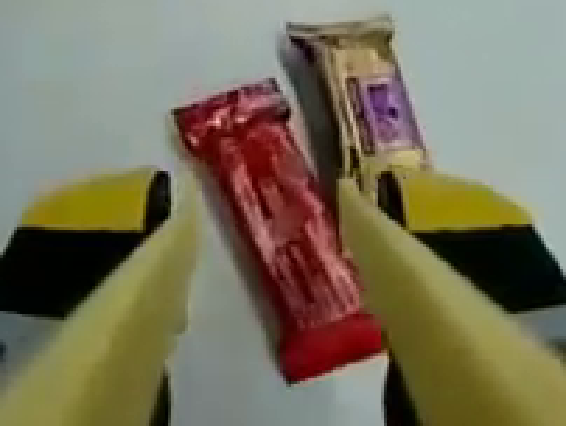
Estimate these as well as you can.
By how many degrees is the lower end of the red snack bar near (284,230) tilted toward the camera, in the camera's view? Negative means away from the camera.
13
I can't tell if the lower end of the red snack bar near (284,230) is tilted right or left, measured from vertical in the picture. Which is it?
Right
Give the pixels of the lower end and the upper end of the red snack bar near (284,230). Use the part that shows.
(347,365) and (226,91)
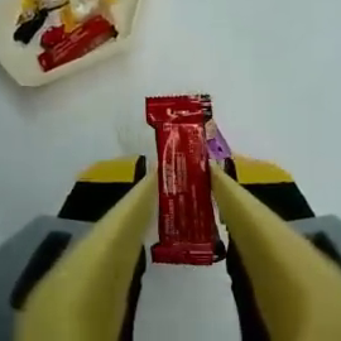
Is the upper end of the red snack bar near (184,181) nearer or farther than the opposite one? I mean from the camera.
Farther
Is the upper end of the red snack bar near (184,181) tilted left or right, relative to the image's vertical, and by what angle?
6° left
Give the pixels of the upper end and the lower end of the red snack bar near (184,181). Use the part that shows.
(176,95) and (194,266)
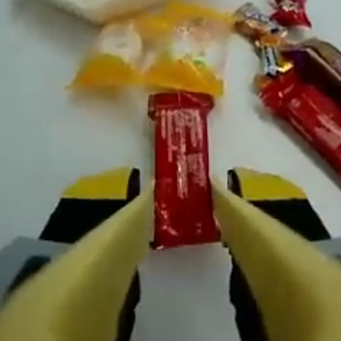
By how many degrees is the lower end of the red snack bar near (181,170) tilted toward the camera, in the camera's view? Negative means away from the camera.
27
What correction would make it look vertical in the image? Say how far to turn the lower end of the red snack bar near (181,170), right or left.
Turn it 4° left
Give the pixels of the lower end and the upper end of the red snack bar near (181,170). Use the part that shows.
(187,247) and (176,93)
